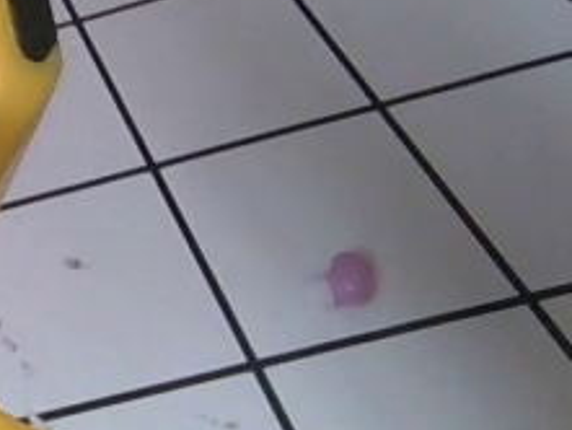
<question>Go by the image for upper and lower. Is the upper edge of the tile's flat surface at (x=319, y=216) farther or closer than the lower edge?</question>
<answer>Farther.</answer>
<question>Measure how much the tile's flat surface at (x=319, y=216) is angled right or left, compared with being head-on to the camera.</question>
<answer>8° right.</answer>
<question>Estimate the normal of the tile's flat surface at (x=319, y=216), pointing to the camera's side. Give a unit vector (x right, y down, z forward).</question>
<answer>x=0.09, y=-0.57, z=-0.81</answer>
